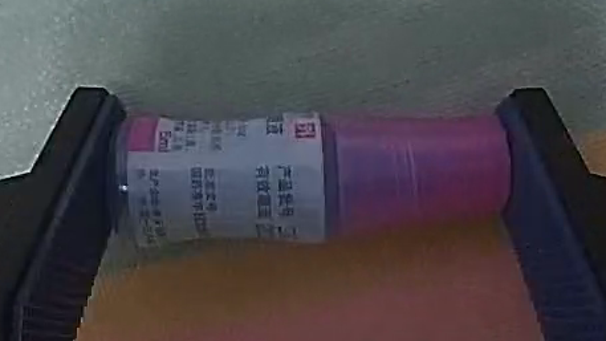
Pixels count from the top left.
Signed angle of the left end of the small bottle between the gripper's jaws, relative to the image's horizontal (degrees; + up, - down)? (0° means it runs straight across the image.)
-3

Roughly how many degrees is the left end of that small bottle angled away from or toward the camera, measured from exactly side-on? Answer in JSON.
{"direction": "toward", "degrees": 4}

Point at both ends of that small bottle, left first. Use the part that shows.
x=116, y=182 and x=510, y=165

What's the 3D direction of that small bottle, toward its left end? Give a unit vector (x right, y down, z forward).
(-1.00, 0.04, -0.06)

